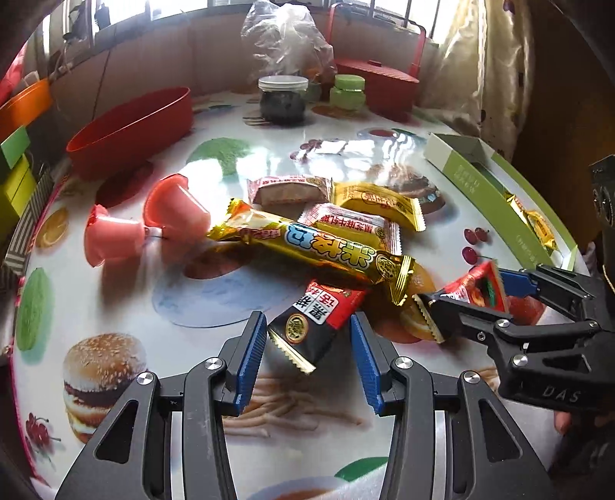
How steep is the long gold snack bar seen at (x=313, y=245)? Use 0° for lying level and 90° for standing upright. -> 1°
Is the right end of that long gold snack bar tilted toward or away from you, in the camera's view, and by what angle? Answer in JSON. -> {"direction": "toward", "degrees": 10}
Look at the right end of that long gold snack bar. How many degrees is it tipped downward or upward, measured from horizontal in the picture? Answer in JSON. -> {"direction": "down", "degrees": 19}
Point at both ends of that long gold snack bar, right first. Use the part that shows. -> (x=411, y=280) and (x=214, y=213)
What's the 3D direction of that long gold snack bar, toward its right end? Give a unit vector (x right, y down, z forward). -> x=0.93, y=0.32, z=-0.16
